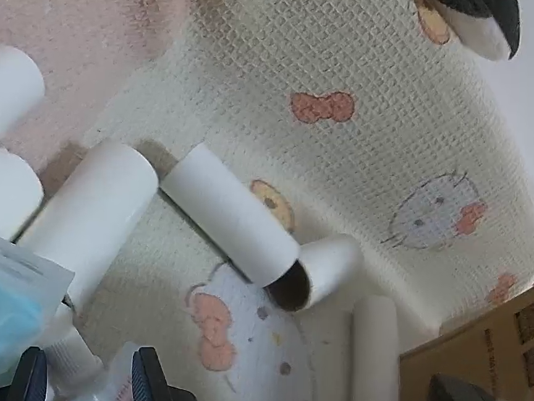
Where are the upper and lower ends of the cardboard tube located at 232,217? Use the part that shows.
179,161 and 282,275
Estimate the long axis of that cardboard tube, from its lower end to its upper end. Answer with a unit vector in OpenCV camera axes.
x=-0.66, y=-0.73, z=-0.17
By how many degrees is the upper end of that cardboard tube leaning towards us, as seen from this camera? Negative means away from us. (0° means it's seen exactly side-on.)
9
